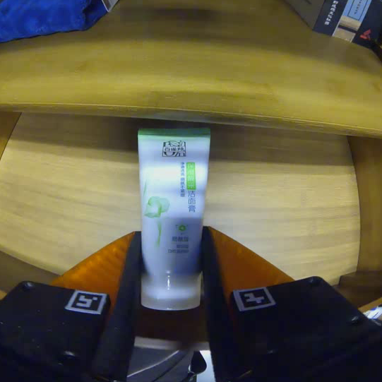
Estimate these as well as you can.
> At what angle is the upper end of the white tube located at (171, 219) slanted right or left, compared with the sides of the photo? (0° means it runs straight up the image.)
4 degrees right
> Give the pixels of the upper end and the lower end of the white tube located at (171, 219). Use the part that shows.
(177, 127) and (165, 309)
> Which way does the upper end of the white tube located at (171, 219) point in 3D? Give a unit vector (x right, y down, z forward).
x=0.05, y=-1.00, z=-0.01
